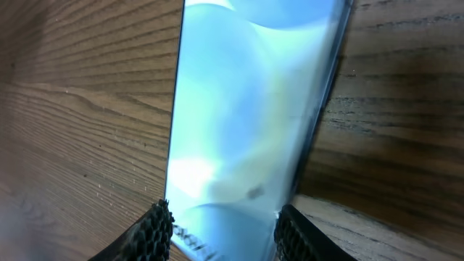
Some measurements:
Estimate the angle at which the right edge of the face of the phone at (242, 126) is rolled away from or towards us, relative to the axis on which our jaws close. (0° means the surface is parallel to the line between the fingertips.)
29 deg towards

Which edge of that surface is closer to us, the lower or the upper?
Upper

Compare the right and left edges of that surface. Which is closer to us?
Right

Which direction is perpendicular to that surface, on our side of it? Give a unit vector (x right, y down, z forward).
x=-0.48, y=0.15, z=-0.86

